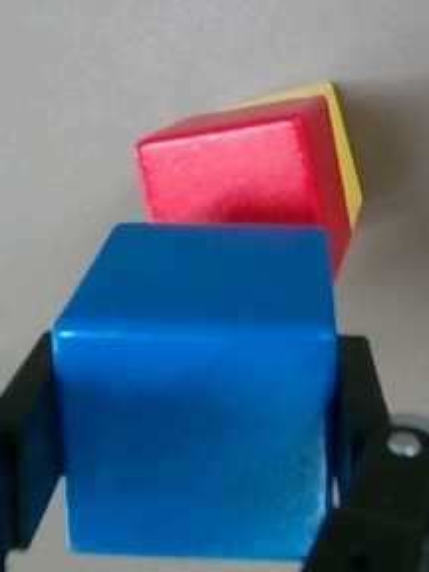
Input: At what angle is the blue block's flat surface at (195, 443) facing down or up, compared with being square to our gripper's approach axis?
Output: 1 deg down
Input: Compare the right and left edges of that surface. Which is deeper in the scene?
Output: left
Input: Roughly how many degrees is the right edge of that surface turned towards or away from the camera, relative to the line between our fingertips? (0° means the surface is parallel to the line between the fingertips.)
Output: 4 deg towards
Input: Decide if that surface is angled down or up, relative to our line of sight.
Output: down
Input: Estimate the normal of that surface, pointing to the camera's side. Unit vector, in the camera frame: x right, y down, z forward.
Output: x=-0.11, y=0.36, z=-0.93
